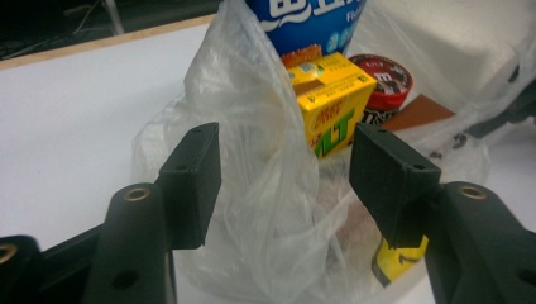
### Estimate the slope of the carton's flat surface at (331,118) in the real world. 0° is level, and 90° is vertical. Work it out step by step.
Normal (right, down, forward): (0.56, 0.66, -0.50)
Up: (0.09, -0.64, -0.76)
Result: 90°

